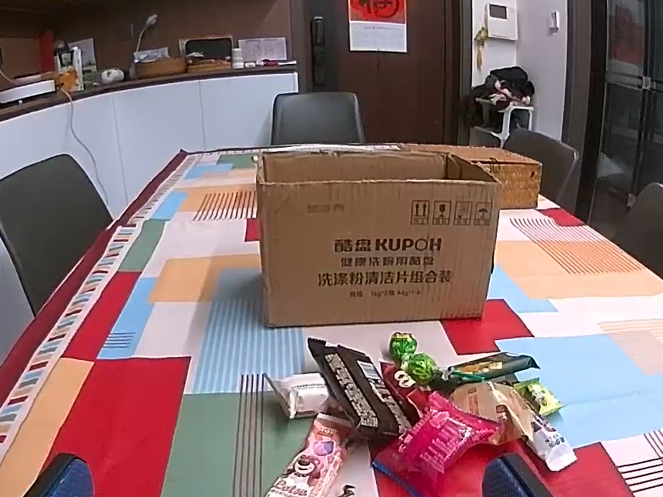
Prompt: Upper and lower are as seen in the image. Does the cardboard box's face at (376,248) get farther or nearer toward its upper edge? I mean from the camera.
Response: nearer

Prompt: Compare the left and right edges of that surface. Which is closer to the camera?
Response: left

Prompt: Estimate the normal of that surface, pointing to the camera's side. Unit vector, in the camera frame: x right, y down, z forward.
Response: (0.11, 0.40, -0.91)

